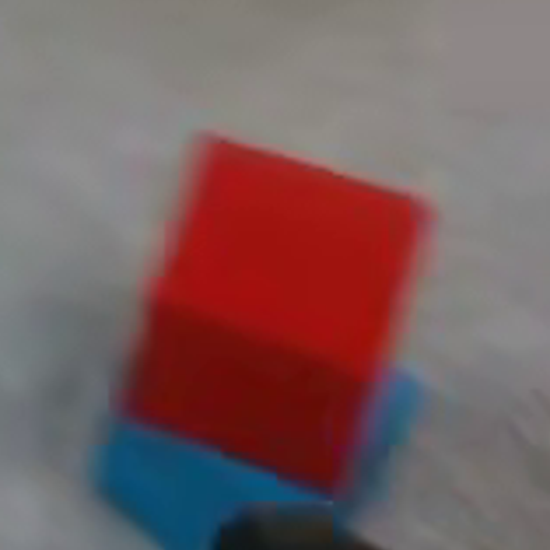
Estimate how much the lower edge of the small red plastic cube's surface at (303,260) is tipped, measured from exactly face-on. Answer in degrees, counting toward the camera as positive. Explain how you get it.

Normal (right, down, forward): [0.15, -0.53, -0.83]
Result: 33

